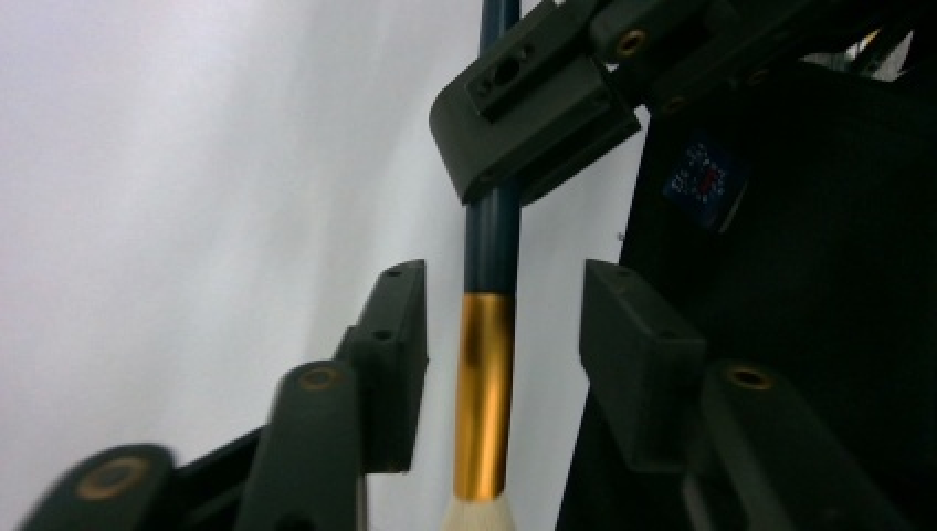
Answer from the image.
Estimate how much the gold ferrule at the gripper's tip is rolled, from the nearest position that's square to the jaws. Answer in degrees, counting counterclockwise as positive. -3
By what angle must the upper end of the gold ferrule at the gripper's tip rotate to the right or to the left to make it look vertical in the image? Turn it 3 deg left.
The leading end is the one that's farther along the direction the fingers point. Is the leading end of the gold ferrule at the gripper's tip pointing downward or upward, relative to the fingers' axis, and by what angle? 72 deg up.
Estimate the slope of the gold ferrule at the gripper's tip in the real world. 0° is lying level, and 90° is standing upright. 4 deg.
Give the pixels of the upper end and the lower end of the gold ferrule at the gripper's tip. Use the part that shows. 490,294 and 479,501
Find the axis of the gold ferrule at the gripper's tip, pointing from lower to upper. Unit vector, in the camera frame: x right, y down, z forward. x=0.05, y=-1.00, z=0.00
